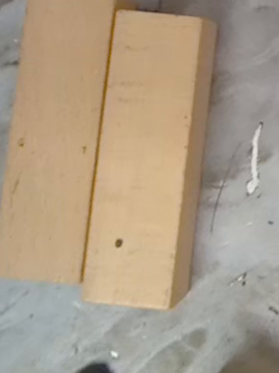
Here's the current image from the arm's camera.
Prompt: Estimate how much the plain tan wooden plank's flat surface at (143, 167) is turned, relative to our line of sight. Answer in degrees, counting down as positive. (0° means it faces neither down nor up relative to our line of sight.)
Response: 6

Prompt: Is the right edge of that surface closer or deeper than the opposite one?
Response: Closer

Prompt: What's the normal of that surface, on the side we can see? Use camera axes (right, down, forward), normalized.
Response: (-0.40, 0.12, -0.91)

